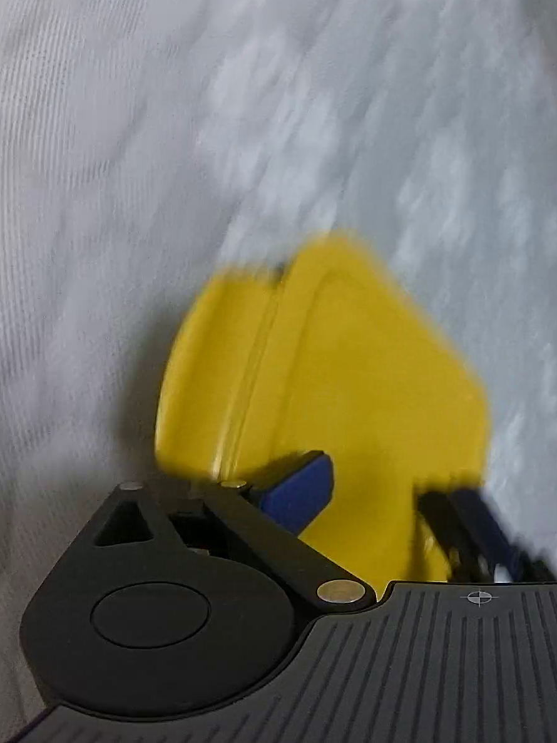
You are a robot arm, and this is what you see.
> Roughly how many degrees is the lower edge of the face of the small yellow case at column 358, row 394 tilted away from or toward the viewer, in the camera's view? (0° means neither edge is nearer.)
away from the viewer by 4 degrees
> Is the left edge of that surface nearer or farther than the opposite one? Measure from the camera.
nearer
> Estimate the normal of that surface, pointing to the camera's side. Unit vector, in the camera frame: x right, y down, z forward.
(0.68, 0.02, -0.74)
